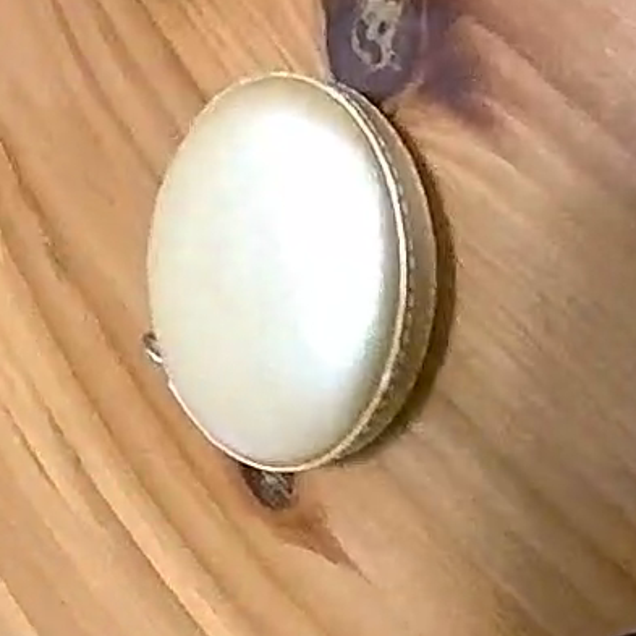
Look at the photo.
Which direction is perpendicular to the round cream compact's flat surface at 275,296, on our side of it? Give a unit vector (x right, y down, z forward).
[-0.43, -0.05, -0.90]
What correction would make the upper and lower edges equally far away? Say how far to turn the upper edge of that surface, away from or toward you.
turn it 4° toward me
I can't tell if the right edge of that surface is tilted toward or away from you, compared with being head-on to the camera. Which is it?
toward me
